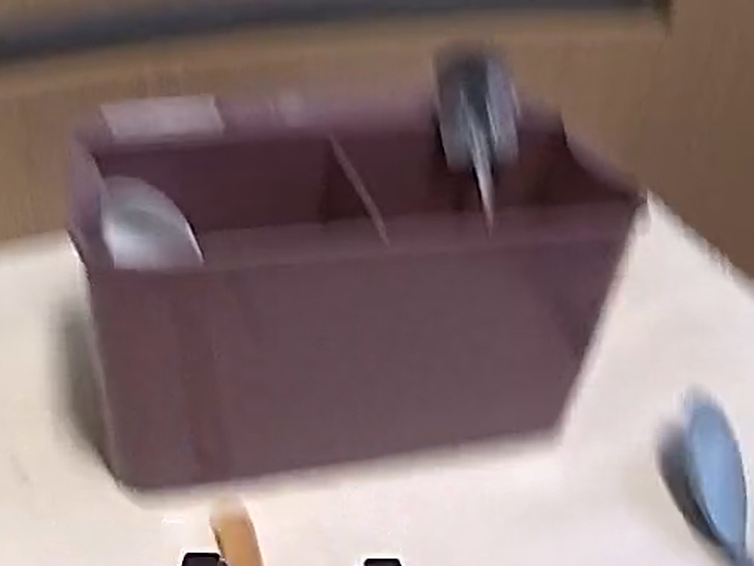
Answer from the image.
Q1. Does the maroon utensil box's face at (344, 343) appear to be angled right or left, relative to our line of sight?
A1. Right.

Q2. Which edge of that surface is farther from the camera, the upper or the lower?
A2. Lower.

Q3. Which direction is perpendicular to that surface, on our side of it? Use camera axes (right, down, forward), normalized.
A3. [0.30, 0.60, -0.74]

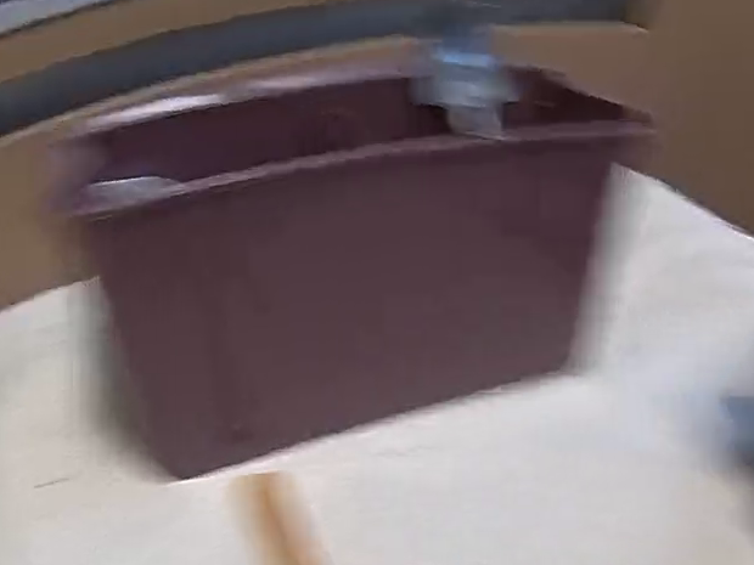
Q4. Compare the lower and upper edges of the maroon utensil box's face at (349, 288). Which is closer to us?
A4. Upper.

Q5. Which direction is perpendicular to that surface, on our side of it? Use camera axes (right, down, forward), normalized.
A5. [0.33, 0.51, -0.79]

